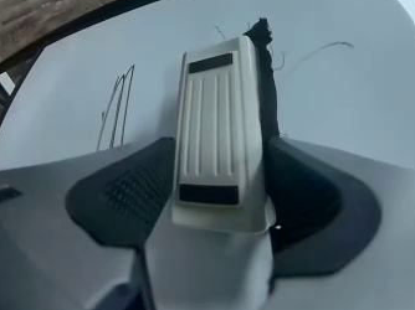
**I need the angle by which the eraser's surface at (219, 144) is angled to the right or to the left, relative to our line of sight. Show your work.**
Normal (right, down, forward): [-0.39, -0.07, -0.92]
Result: Left by 20 degrees.

